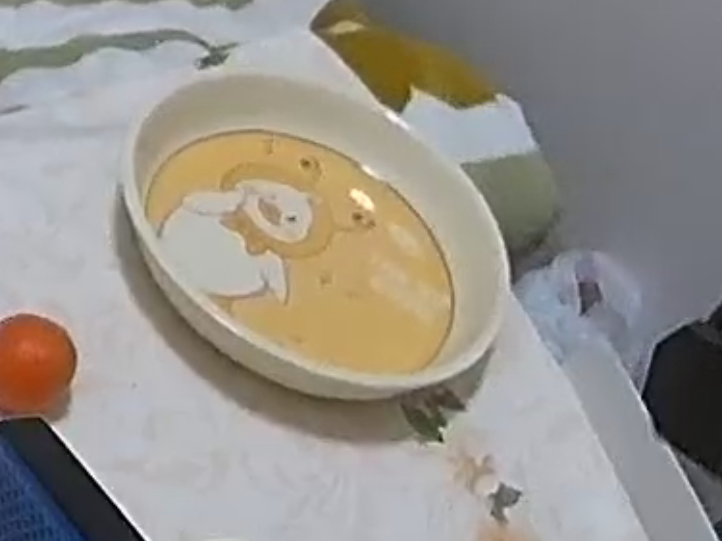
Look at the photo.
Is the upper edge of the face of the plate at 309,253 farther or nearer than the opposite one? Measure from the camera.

farther

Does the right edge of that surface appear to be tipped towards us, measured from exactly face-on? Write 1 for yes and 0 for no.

0

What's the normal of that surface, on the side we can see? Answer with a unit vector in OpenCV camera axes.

x=0.40, y=-0.69, z=-0.61

